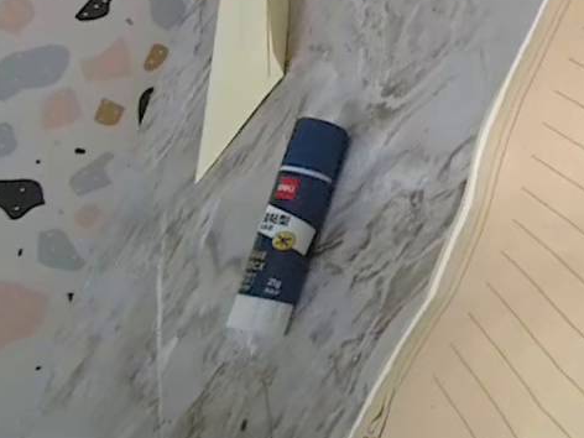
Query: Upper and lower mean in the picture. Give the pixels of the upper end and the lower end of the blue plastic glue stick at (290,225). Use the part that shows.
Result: (324,120) and (254,337)
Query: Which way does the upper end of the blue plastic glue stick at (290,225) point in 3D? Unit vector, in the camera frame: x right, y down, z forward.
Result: (0.27, -0.96, 0.11)
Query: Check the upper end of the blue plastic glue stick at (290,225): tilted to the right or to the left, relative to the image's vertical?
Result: Right
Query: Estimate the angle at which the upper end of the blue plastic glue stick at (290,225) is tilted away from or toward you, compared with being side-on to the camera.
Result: Away by 6°
